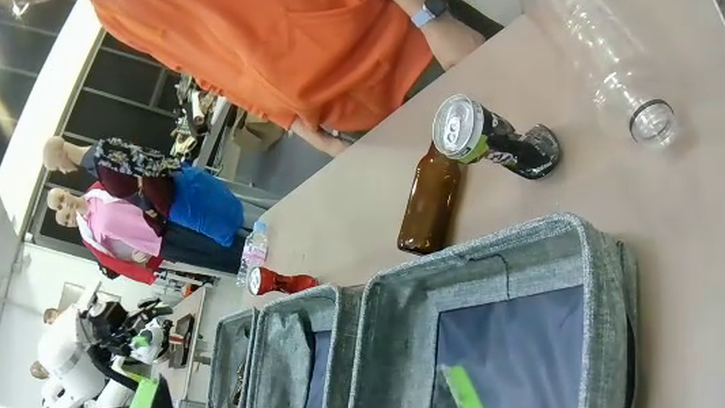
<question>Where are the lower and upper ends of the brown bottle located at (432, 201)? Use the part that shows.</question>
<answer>(418, 255) and (445, 148)</answer>
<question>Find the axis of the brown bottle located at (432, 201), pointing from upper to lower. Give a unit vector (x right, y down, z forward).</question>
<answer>[-0.27, 0.95, -0.14]</answer>
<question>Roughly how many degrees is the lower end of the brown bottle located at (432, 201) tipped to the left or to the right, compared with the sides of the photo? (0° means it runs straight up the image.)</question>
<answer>left by 15 degrees</answer>
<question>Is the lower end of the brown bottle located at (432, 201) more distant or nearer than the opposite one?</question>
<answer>nearer</answer>
